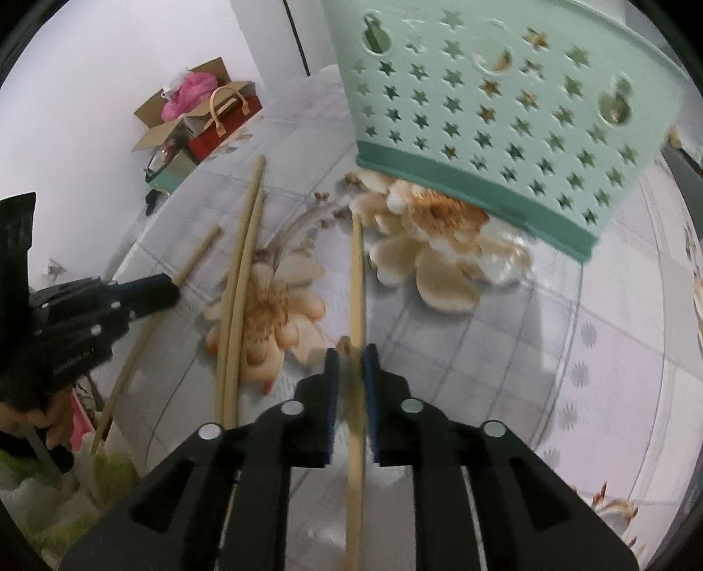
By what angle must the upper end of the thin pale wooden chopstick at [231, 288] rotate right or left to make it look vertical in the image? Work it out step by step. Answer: Ends: upper [263, 155]; lower [219, 423]
Result: turn it left by 9°
